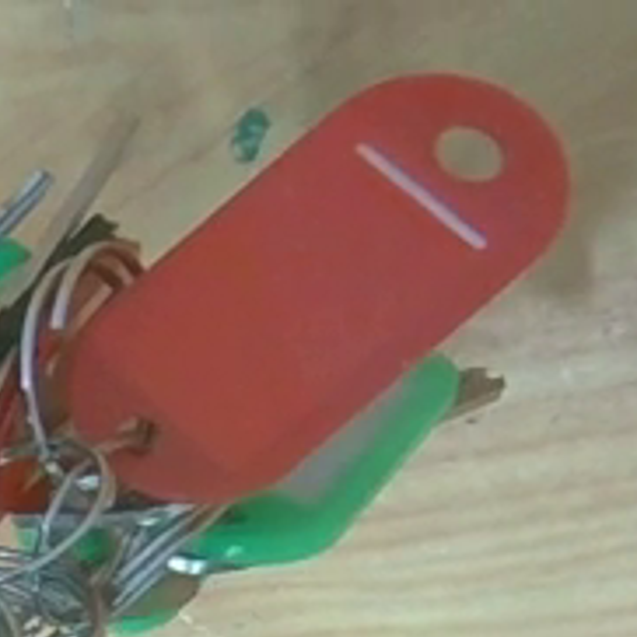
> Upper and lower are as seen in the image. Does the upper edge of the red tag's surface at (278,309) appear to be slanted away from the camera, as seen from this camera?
yes
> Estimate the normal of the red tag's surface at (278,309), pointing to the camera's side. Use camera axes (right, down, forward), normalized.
x=0.30, y=-0.33, z=-0.89
